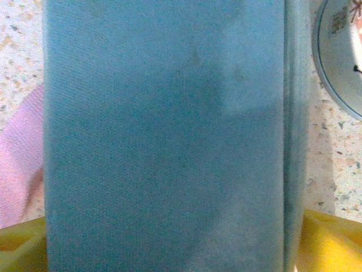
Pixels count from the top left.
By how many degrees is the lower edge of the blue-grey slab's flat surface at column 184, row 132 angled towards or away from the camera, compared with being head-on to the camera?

away by 1°

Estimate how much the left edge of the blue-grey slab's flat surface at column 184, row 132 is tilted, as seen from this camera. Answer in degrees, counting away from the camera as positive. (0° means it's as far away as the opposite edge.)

-4

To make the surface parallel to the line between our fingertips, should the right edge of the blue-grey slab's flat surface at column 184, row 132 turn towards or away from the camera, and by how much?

turn it towards the camera by 4°

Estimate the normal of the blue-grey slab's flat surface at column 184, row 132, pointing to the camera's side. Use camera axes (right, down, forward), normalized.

[0.05, 0.03, -1.00]

